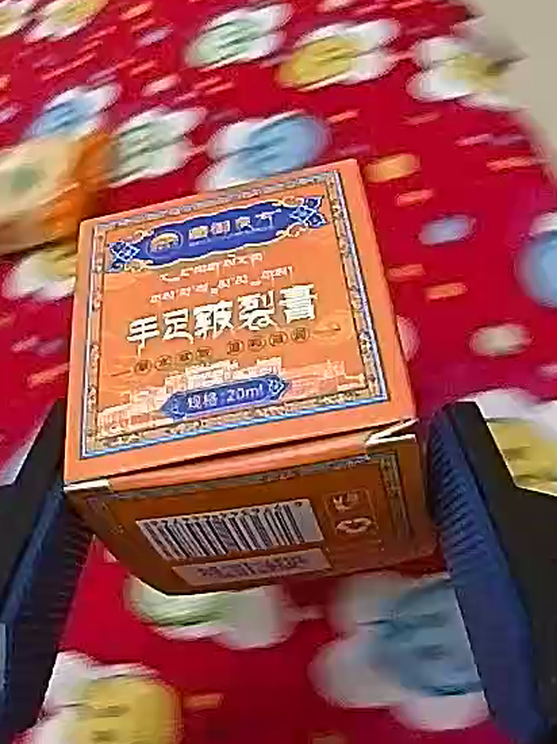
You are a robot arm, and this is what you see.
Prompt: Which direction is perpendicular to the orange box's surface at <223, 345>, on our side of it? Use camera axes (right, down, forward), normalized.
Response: x=-0.23, y=-0.47, z=-0.85

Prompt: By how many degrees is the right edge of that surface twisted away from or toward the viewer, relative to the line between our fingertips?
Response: toward the viewer by 14°

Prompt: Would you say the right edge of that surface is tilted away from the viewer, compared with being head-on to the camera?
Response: no

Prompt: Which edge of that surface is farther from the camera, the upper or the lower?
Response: the upper edge

